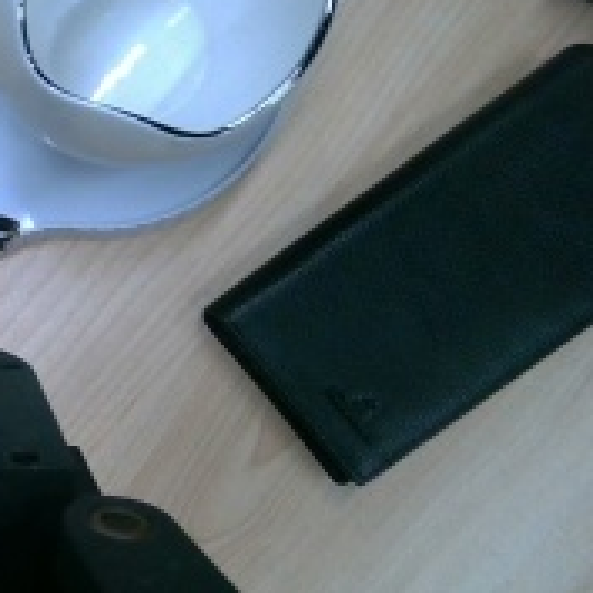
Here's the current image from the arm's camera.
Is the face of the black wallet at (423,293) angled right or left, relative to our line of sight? Right.
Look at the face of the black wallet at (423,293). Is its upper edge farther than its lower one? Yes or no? Yes.
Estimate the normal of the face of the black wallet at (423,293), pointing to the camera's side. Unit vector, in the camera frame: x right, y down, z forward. x=0.35, y=-0.20, z=-0.92
